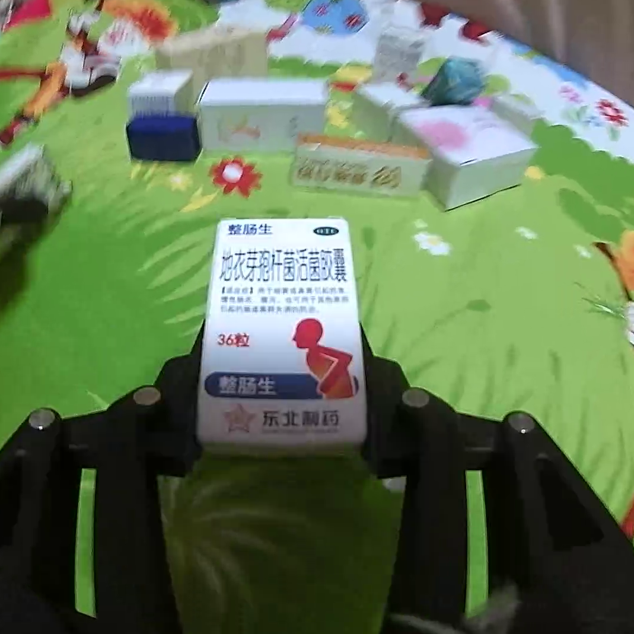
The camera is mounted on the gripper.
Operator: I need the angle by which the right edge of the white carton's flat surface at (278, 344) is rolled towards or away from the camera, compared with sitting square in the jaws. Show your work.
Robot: Normal (right, down, forward): (0.08, -0.37, -0.93)
Line between the fingertips: (1.00, -0.01, 0.10)
Result: 0°
